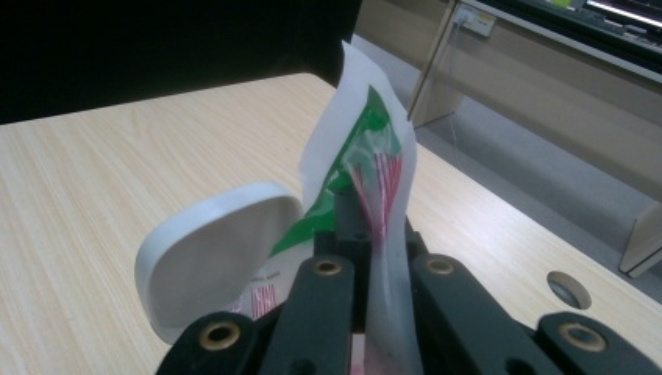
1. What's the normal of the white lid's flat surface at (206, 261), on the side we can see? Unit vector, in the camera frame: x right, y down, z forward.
x=0.69, y=0.60, z=-0.39
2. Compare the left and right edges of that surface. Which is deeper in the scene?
Right
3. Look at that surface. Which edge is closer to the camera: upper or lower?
Upper
